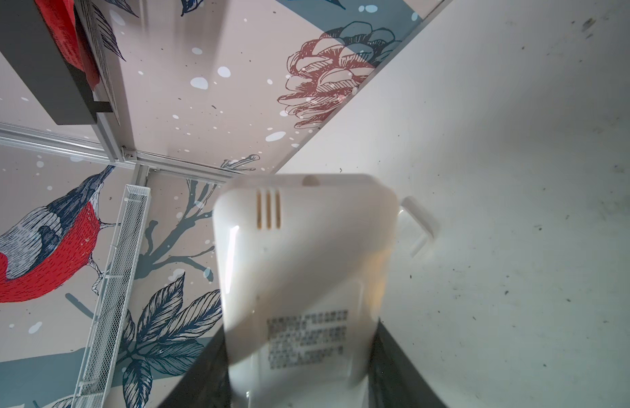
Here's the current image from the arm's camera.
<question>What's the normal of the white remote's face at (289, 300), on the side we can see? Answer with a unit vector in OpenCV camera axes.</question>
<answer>[0.18, 0.31, -0.93]</answer>
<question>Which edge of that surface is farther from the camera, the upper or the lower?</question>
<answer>lower</answer>
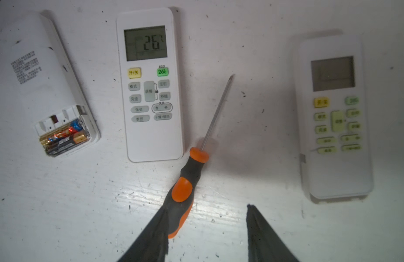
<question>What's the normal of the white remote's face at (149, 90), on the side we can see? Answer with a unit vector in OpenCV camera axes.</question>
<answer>[-0.09, 0.04, -0.99]</answer>
